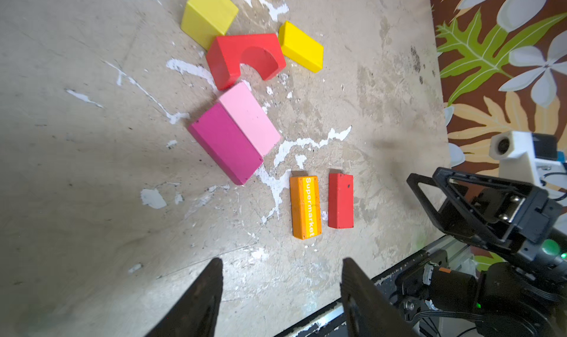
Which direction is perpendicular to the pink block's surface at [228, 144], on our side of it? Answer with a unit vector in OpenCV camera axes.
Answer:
[0.60, -0.08, -0.80]
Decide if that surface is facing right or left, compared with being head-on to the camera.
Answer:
Right.
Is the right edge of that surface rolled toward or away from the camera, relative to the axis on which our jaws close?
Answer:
Away from the camera.
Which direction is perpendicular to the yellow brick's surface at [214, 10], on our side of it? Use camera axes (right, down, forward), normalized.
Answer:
[0.59, -0.05, -0.80]
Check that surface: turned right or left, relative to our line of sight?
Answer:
Right.
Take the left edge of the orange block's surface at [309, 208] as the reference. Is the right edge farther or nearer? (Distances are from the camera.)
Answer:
Farther.
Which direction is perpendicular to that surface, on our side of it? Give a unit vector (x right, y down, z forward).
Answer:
[0.58, -0.07, -0.82]
